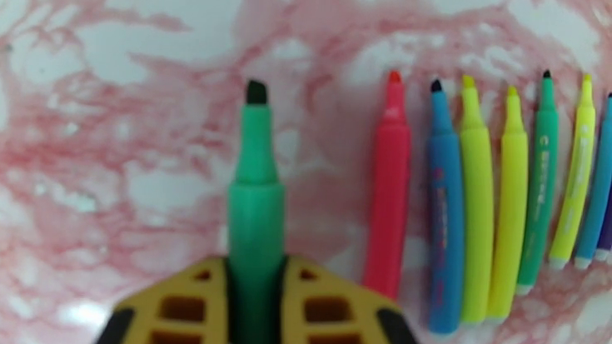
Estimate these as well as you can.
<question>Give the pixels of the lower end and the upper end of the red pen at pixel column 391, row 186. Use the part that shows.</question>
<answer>column 379, row 299 and column 392, row 71</answer>
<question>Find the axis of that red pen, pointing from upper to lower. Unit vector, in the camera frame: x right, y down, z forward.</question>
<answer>(-0.06, 1.00, -0.03)</answer>
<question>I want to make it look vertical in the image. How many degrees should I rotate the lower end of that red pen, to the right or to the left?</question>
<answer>Turn it 3° right.</answer>
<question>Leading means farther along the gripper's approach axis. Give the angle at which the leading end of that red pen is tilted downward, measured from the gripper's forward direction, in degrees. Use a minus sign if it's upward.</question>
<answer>-51</answer>
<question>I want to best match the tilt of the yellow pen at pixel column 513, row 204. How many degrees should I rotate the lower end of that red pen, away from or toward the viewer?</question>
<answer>Turn it 3° toward the viewer.</answer>
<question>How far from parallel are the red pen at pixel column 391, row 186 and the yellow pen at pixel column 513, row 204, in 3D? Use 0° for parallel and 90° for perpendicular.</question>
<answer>3°.</answer>
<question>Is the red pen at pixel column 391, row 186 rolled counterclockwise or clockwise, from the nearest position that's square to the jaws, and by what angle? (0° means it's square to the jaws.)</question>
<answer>6° CW.</answer>
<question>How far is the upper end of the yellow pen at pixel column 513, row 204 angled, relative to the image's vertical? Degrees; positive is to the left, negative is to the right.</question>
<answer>-4</answer>
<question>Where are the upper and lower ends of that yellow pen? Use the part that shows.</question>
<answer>column 511, row 86 and column 494, row 321</answer>
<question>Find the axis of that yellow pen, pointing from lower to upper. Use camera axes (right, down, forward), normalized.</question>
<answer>(0.09, -0.99, 0.07)</answer>
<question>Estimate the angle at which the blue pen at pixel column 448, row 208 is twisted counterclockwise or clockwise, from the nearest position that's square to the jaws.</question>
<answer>2° CCW.</answer>
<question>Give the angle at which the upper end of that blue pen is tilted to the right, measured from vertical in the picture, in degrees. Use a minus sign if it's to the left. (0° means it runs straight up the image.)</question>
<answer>-1</answer>
